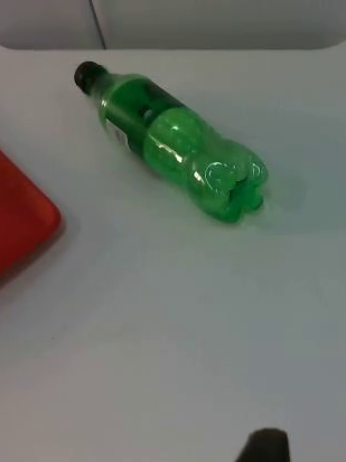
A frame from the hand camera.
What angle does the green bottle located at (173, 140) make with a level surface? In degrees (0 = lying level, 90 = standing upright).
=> 6°.
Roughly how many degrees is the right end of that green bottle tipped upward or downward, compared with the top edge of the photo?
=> Downward by 39°.
